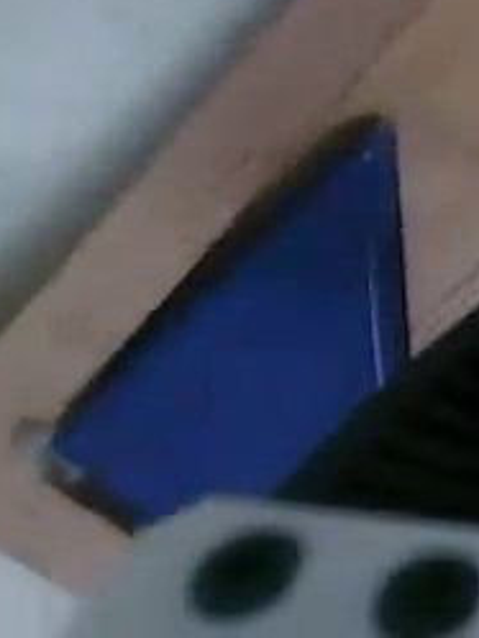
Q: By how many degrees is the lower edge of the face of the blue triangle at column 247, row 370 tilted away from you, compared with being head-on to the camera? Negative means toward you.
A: 30
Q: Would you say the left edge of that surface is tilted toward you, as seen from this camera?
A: no
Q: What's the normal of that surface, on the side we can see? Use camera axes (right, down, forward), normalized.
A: [-0.31, 0.45, -0.84]
